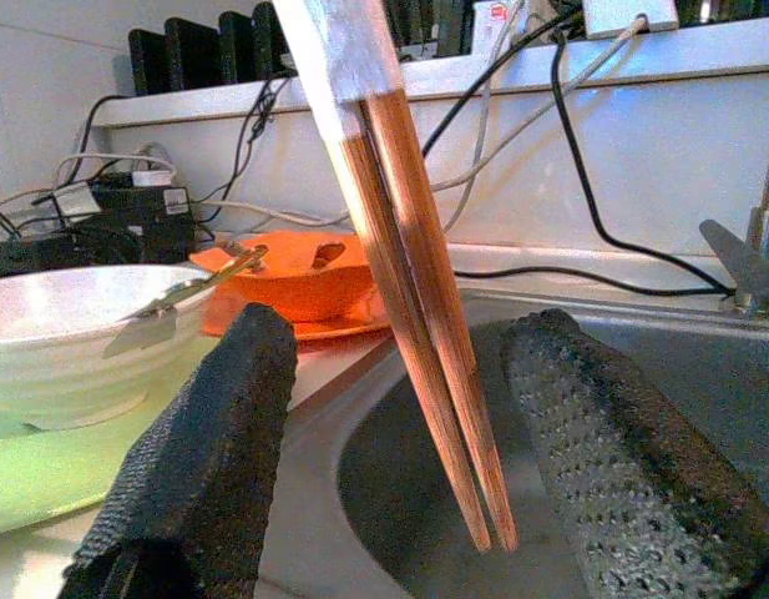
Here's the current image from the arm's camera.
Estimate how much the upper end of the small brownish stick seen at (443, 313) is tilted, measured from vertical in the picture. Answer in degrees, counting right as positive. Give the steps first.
Ends: upper (379, 93); lower (512, 549)
Result: -16
